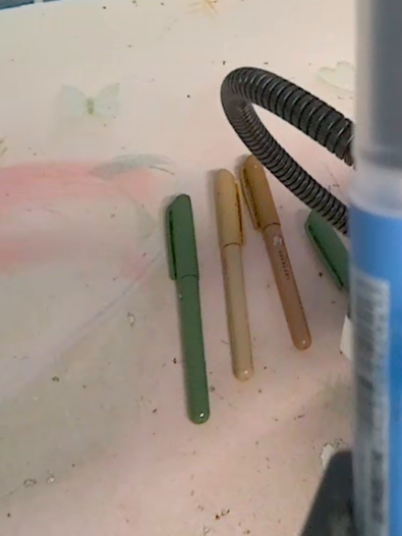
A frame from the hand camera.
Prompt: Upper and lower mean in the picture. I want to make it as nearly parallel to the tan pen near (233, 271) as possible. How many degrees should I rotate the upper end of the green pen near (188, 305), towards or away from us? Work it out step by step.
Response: Ends: upper (177, 195); lower (200, 423)
Axis, lower to upper (right, down, forward): x=-0.13, y=-0.85, z=0.51
Other ends: upper (223, 169); lower (243, 379)
Other axis, lower to upper: x=-0.09, y=-0.88, z=0.48
Result: Turn it 2° towards us

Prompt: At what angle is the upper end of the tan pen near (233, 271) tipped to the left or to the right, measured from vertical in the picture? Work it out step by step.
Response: Ends: upper (223, 169); lower (243, 379)
Result: 5° left

